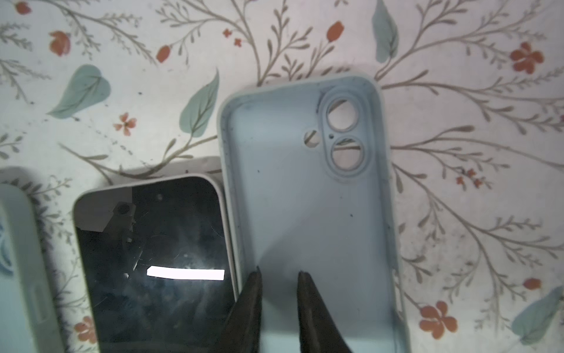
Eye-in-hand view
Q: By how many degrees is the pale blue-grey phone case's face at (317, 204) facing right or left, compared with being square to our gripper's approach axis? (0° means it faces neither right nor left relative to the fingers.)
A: left by 2°
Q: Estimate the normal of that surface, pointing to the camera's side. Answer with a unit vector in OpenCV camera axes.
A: x=-0.01, y=0.07, z=-1.00
